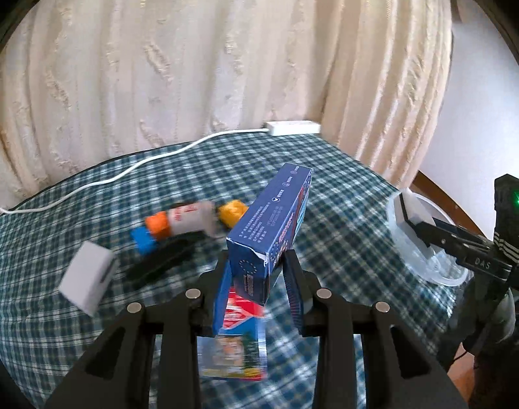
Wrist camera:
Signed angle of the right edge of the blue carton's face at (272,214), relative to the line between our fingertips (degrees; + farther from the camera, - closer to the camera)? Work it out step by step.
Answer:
Normal (right, down, forward): x=0.02, y=-0.79, z=-0.62
Line between the fingertips: x=1.00, y=0.01, z=0.03
Result: 0
